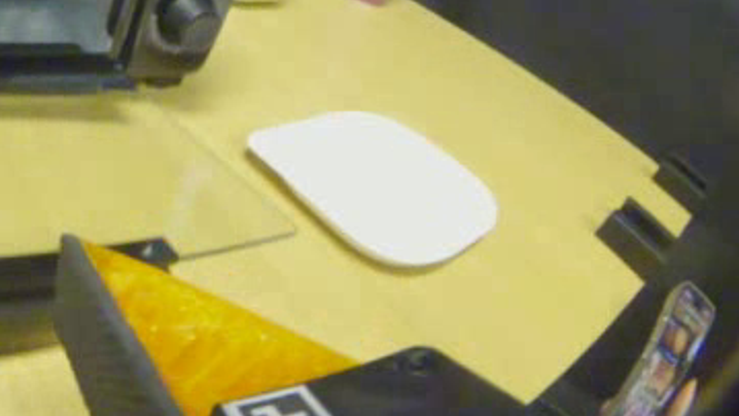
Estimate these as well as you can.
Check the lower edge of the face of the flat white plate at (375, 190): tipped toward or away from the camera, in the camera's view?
toward
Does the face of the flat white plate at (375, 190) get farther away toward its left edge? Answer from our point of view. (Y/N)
N
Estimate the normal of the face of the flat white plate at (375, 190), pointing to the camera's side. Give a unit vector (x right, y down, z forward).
x=0.40, y=-0.71, z=-0.58
